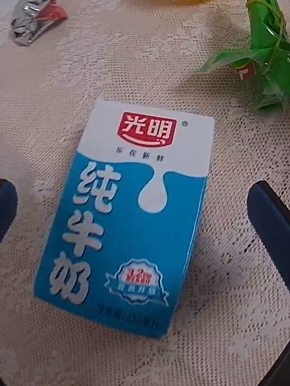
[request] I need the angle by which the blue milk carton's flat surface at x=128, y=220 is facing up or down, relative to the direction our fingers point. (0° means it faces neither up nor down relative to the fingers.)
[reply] 43 deg up.
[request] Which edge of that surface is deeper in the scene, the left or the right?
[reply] Left.
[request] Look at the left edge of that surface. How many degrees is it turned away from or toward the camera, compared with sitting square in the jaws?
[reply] 11 deg away.
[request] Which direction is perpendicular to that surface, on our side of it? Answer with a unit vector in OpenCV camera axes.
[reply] (-0.13, -0.17, -0.98)
